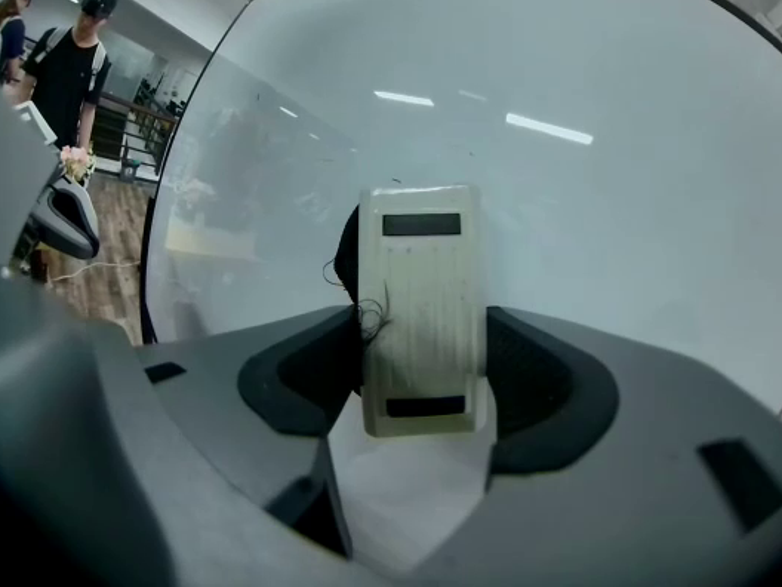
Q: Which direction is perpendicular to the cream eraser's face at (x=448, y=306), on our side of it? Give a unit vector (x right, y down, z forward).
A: (-0.13, 0.14, -0.98)
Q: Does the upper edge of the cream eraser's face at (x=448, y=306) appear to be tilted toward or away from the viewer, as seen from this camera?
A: toward the viewer
